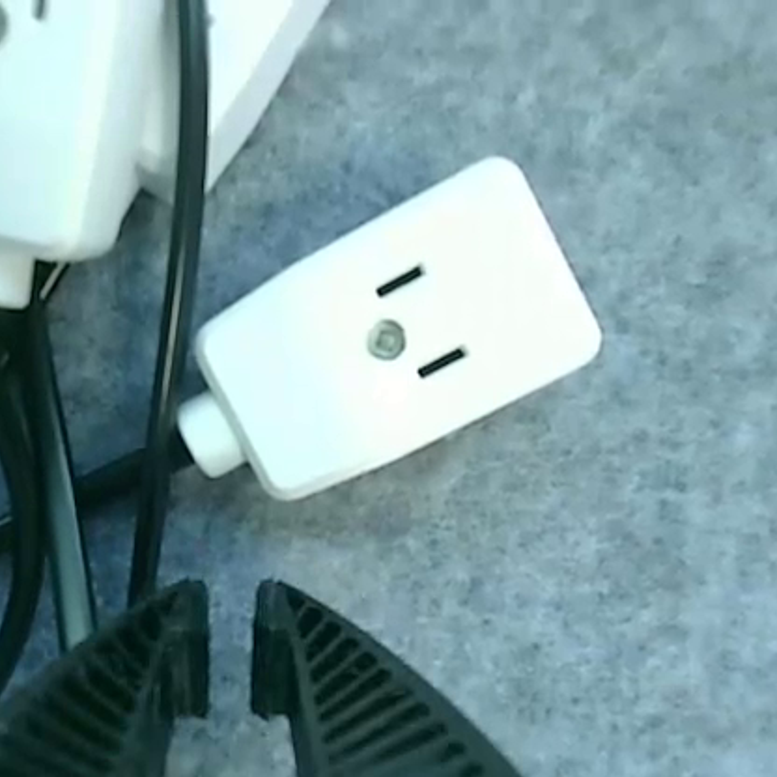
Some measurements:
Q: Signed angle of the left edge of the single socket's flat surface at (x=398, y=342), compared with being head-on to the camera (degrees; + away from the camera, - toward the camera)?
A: -3
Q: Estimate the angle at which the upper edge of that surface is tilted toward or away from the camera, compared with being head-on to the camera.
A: Away by 4 degrees.
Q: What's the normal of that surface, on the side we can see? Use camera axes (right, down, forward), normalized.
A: x=0.05, y=-0.02, z=-1.00
